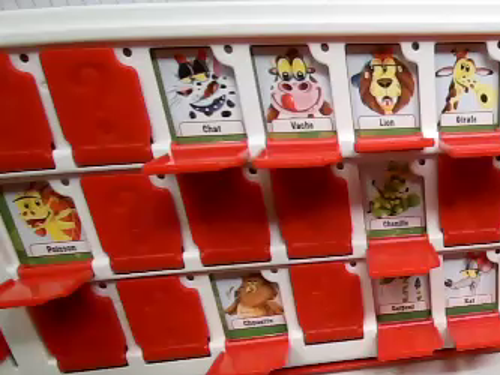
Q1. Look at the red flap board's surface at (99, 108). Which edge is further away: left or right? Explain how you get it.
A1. Normal (right, down, forward): (-0.15, 0.22, -0.96)
Result: Left

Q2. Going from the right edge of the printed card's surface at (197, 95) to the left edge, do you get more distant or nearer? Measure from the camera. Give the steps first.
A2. Normal (right, down, forward): (-0.20, 0.23, -0.95)
Result: More distant

